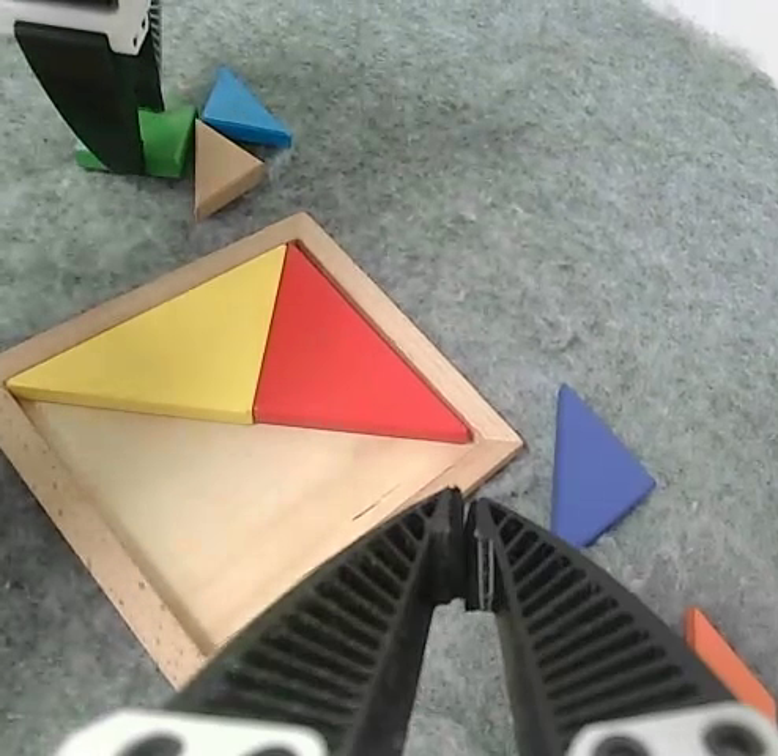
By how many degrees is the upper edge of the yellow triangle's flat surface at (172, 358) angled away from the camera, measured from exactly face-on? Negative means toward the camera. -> 31
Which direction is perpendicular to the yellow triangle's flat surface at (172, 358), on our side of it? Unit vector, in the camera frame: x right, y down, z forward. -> (0.07, -0.49, -0.87)
